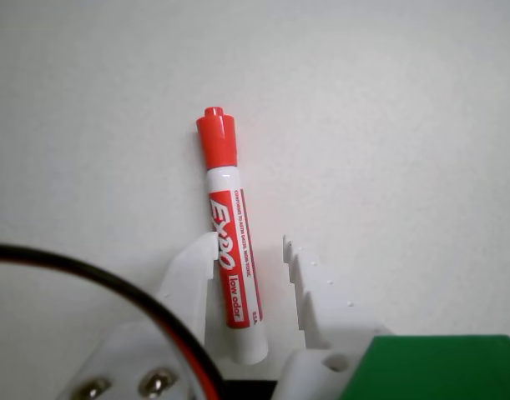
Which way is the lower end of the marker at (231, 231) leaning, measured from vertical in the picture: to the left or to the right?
to the right

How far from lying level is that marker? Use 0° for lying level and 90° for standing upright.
1°

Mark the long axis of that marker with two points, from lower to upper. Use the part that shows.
(251, 364) and (213, 107)

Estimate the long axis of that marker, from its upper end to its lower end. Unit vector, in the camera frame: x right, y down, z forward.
(0.14, 0.99, 0.00)

